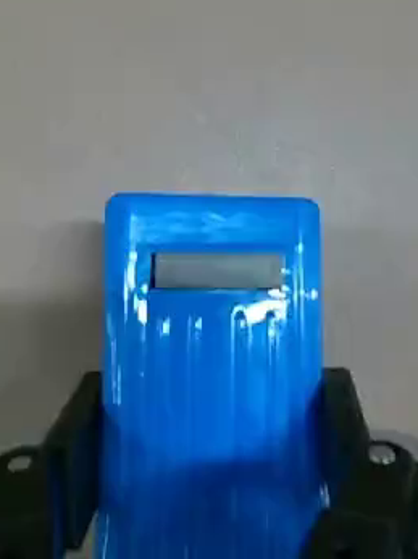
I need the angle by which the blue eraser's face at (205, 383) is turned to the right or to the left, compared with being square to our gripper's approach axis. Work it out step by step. Normal (right, down, forward): [0.05, 0.06, -1.00]
Fingers: [0.08, -0.28, 0.96]
Result: 7 degrees right
